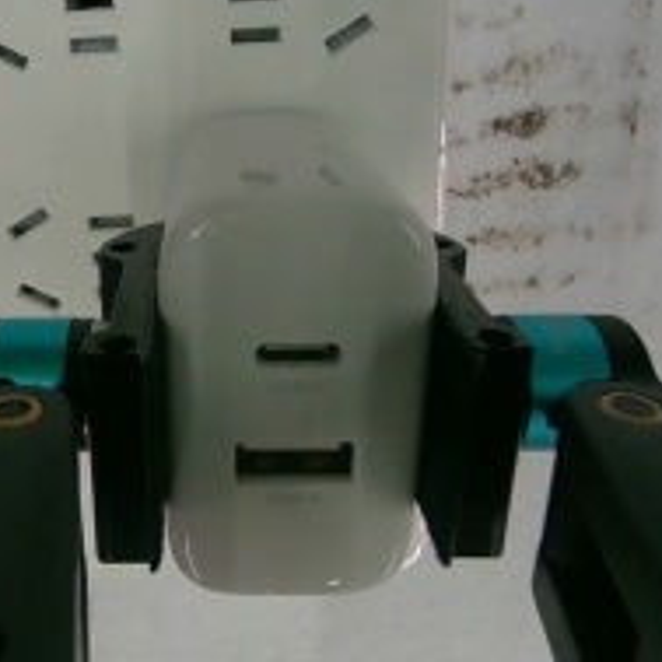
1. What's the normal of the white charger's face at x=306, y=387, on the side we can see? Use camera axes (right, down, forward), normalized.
[0.18, 0.42, -0.89]
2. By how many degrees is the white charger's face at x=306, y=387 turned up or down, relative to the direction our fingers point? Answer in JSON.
{"direction": "none", "degrees": 0}
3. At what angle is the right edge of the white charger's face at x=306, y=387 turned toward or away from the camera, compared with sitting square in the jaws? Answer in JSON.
{"direction": "away", "degrees": 1}
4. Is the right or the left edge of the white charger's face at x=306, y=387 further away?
the right edge
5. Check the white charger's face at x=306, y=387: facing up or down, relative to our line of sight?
down
